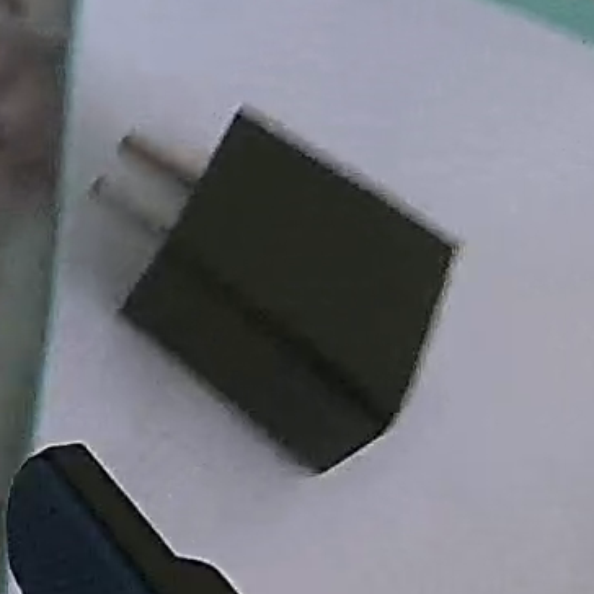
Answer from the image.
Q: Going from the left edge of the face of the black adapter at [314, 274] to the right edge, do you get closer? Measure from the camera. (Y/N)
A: N
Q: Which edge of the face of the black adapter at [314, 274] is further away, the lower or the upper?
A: the upper edge
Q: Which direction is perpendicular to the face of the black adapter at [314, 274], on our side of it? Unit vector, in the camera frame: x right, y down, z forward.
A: (0.41, -0.42, -0.81)
